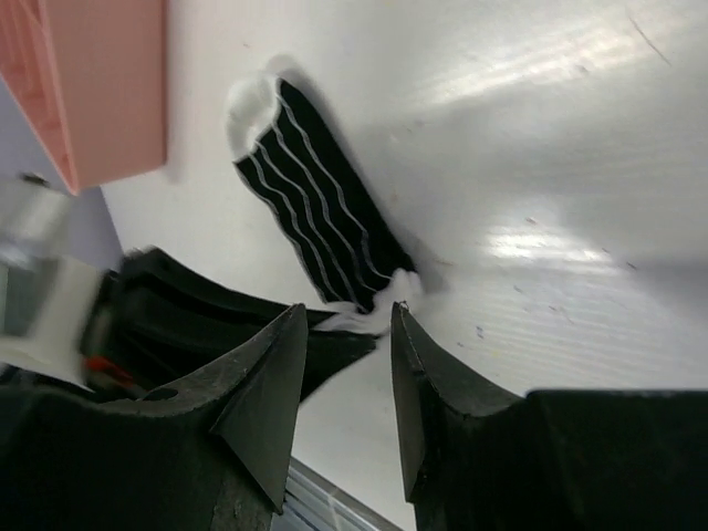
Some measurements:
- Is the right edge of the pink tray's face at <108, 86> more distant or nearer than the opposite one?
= More distant
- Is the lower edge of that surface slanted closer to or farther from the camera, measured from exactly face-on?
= Farther from the camera
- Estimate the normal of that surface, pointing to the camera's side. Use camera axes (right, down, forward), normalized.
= [0.69, 0.66, -0.31]
